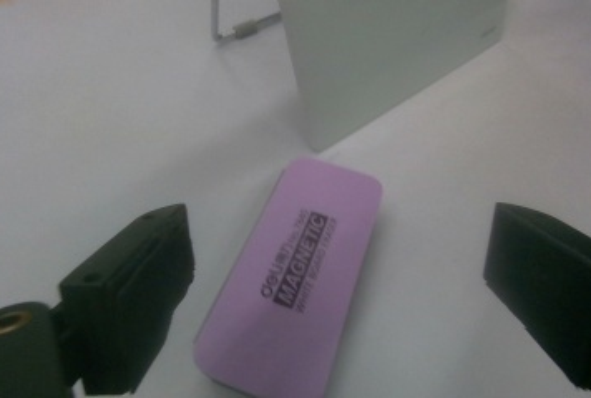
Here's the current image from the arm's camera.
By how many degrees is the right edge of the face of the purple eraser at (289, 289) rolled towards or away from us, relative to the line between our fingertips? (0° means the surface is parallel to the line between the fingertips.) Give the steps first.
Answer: Normal (right, down, forward): [0.04, -0.56, -0.83]
Line between the fingertips: [1.00, 0.00, -0.02]
Result: away by 3°
